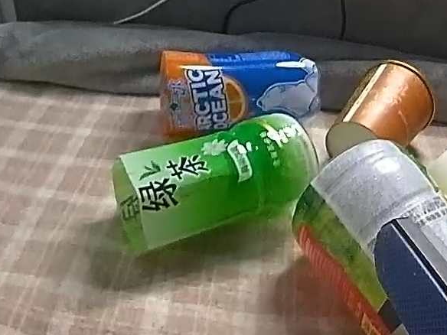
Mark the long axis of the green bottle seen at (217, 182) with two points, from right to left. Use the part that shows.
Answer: (314, 146) and (119, 214)
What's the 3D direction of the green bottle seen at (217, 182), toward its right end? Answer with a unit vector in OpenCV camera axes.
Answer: [0.88, -0.30, 0.37]
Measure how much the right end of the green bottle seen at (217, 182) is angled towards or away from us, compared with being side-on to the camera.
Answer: away by 22 degrees
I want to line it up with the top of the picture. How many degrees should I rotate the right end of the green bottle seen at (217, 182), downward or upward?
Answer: turn it down by 19 degrees
